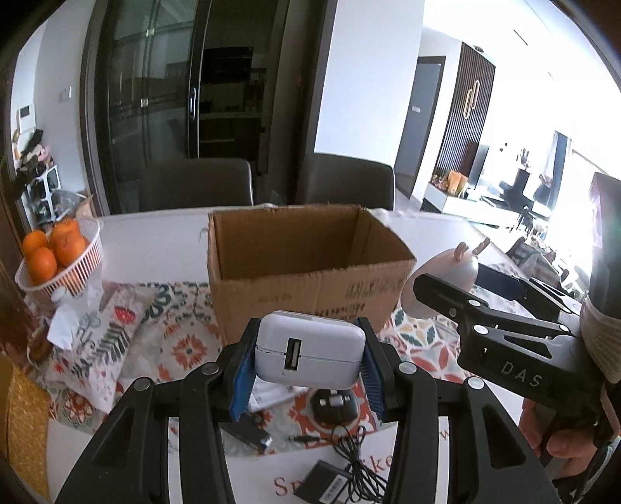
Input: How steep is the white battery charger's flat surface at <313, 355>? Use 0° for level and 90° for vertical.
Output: 43 degrees.
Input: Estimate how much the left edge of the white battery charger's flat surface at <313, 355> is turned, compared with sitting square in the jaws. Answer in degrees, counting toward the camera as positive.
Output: 3
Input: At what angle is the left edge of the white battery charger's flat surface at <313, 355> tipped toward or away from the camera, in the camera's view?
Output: Toward the camera by 5 degrees.
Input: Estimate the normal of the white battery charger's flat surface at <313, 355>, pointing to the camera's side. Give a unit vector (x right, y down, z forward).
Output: [0.08, -0.18, -0.98]
